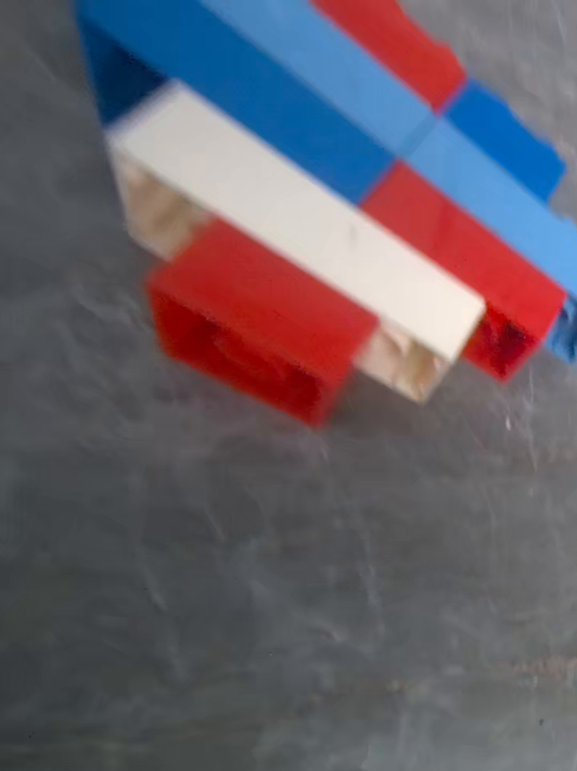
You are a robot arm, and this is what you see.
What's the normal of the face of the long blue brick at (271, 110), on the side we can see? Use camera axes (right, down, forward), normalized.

[0.08, -0.35, -0.93]

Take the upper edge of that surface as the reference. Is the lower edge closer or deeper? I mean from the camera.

closer

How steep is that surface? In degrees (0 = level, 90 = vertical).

1 deg

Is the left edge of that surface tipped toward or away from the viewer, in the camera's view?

toward the viewer

